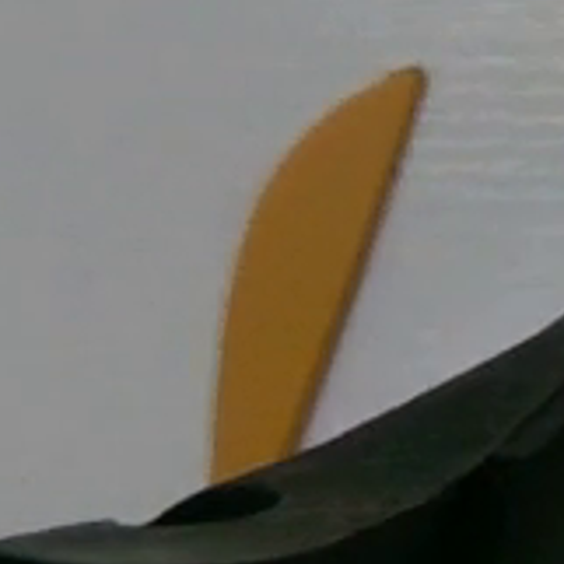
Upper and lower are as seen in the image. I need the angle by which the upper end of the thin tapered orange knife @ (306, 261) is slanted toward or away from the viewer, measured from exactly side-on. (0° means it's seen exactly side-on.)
toward the viewer by 32°
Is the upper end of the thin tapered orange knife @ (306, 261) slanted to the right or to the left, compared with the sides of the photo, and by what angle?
to the right by 19°
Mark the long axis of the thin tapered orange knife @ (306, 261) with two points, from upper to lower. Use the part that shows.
(376, 55) and (232, 481)
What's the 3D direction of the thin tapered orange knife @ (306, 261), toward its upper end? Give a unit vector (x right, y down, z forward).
[0.23, -0.81, -0.54]
